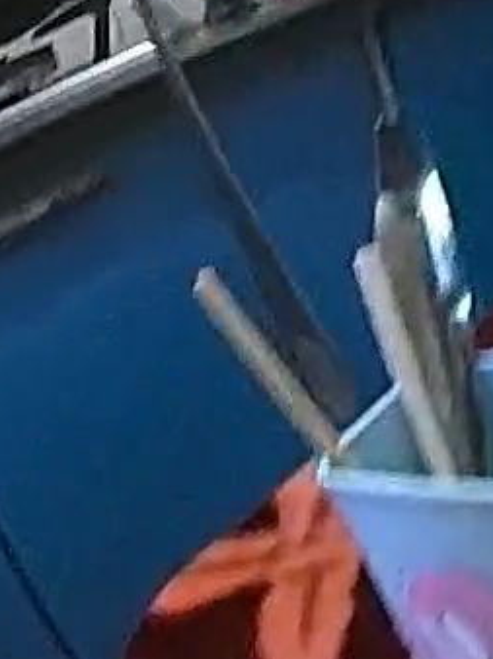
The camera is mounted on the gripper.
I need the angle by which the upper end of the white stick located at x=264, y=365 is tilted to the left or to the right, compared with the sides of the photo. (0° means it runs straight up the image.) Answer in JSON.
{"direction": "left", "degrees": 38}
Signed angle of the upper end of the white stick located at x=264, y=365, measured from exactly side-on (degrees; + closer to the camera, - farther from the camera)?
0
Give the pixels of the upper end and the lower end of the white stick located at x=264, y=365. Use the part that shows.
x=195, y=275 and x=336, y=453
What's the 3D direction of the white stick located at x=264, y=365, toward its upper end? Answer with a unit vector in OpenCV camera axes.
x=-0.64, y=-0.77, z=0.03
